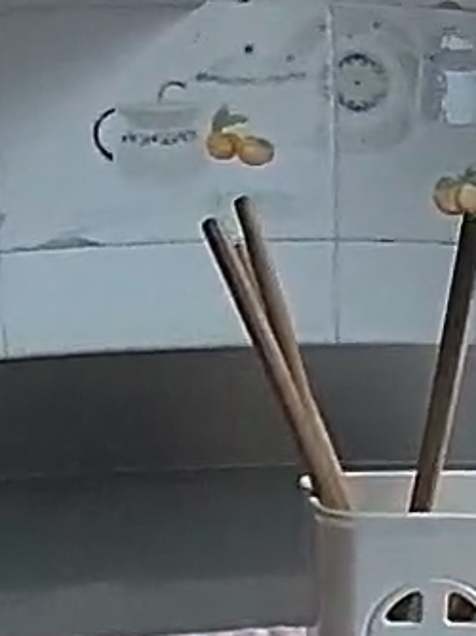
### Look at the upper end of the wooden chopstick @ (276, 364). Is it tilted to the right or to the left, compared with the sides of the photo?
Left

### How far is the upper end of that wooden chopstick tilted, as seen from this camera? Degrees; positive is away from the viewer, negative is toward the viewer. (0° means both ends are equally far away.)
1

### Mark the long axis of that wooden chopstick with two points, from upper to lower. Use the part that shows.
(208, 218) and (342, 513)

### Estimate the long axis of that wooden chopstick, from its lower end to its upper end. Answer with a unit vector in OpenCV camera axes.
x=-0.41, y=-0.91, z=0.07

